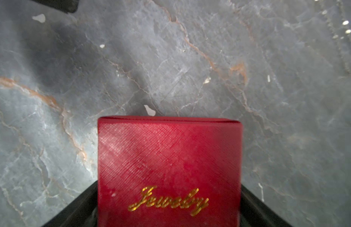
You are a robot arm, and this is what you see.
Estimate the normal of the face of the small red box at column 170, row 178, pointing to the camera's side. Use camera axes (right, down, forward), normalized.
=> [0.12, 0.00, -0.99]
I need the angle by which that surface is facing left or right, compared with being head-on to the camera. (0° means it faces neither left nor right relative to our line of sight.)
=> 5° right
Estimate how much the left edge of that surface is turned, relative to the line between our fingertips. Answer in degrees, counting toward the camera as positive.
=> 3
